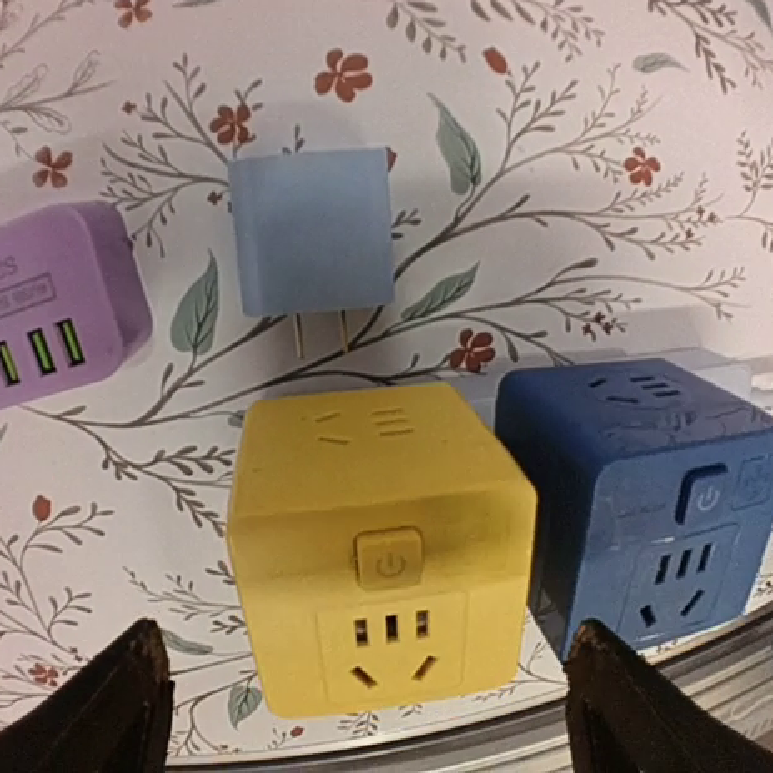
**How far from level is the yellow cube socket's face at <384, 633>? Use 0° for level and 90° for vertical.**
1°

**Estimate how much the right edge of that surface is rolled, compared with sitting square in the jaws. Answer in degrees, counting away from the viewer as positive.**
7

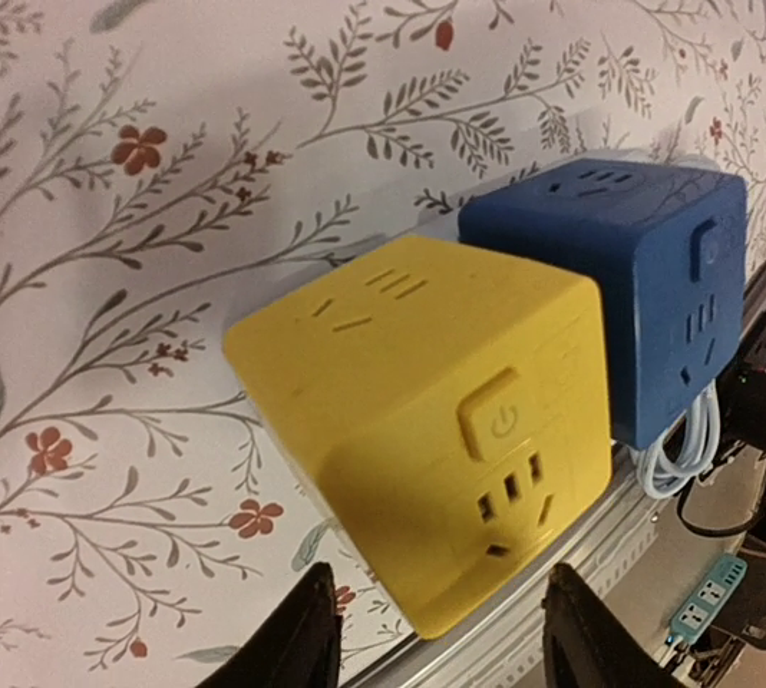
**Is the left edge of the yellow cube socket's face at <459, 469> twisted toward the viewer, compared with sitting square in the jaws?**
Yes

